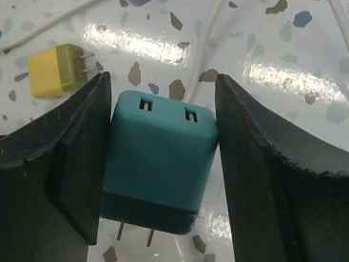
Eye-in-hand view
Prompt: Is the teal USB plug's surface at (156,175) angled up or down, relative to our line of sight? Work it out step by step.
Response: Normal (right, down, forward): (0.07, 0.43, -0.90)
Result: Down.

